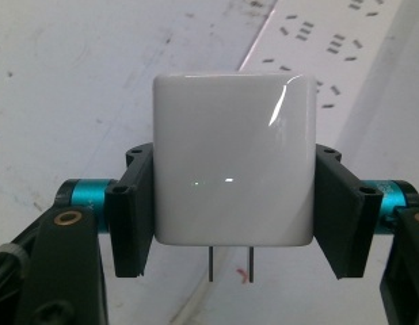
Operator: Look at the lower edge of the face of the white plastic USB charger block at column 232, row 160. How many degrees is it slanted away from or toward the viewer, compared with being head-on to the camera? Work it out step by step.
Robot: Normal (right, down, forward): x=-0.03, y=0.08, z=-1.00
Result: Away by 4 degrees.
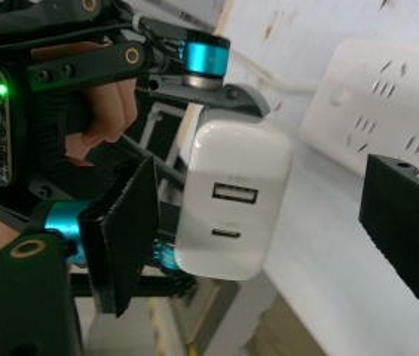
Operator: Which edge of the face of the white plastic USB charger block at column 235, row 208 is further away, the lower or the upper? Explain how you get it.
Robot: Normal (right, down, forward): x=-0.12, y=0.33, z=-0.94
Result: Lower.
